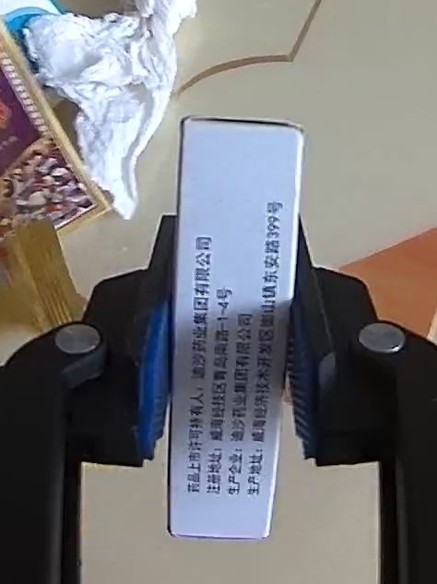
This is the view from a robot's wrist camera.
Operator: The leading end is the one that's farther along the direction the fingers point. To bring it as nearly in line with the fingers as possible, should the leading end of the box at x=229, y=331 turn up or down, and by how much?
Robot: turn it down by 71 degrees
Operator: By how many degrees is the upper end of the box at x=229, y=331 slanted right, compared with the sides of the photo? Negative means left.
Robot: 2
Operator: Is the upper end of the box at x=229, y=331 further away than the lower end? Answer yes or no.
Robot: no
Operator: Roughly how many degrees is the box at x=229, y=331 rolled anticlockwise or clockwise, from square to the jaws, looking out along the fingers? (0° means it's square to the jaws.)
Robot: clockwise by 2 degrees
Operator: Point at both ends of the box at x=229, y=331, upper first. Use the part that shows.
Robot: x=236, y=119 and x=220, y=539
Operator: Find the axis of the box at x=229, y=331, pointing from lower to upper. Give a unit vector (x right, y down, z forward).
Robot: (0.03, -0.96, -0.28)
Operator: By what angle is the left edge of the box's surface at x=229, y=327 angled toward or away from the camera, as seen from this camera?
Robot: toward by 1 degree
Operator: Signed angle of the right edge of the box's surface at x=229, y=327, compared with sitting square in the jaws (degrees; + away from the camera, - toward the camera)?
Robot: 0
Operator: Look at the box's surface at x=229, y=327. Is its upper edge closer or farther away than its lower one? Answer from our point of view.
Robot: closer
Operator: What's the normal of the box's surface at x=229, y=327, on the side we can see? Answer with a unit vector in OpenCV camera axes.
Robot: (-0.01, 0.27, -0.96)
